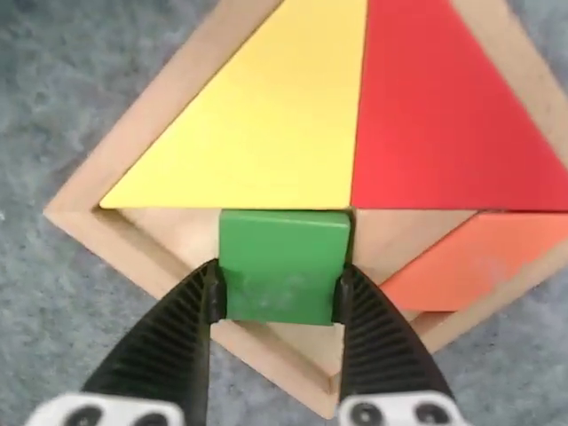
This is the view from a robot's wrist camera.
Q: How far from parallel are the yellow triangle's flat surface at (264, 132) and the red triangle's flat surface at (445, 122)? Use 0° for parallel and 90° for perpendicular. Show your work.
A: Normal (right, down, forward): (0.03, 0.39, -0.92)
Other normal: (0.07, 0.38, -0.92)
Result: 2 degrees
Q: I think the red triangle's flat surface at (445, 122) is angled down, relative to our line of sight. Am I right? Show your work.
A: Normal (right, down, forward): (0.07, 0.38, -0.92)
Result: Yes
